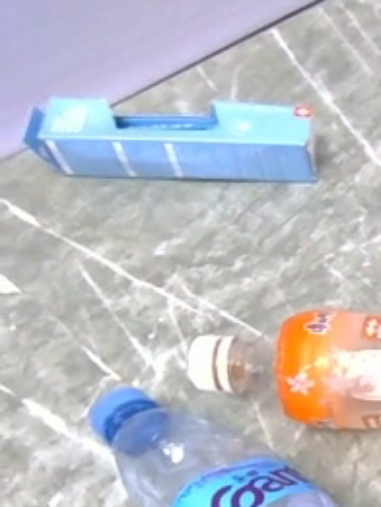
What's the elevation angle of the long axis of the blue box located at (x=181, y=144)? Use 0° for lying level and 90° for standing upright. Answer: 1°
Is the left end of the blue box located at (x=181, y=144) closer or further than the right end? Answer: Further
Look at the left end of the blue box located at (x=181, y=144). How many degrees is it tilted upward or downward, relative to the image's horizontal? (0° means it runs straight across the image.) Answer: Up by 1°
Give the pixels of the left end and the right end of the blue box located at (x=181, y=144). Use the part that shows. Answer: (x=25, y=141) and (x=315, y=146)
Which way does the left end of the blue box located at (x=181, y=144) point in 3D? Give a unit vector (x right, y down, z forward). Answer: x=-0.95, y=0.08, z=0.30
